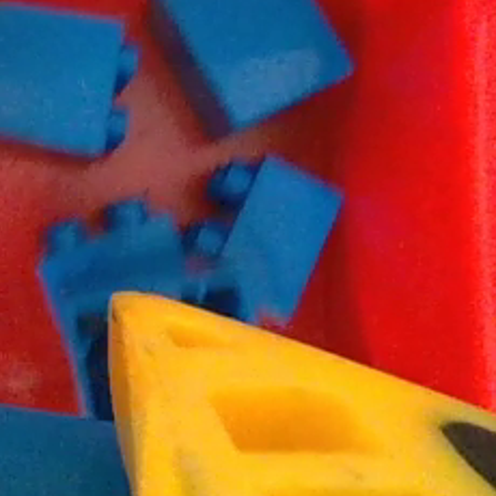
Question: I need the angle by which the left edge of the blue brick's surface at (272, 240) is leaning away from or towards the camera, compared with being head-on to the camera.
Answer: 17 degrees towards the camera

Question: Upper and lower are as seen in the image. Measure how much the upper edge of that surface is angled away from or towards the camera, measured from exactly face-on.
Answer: 1 degree away from the camera

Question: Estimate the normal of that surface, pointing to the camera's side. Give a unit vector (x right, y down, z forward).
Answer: [0.26, 0.00, -0.97]

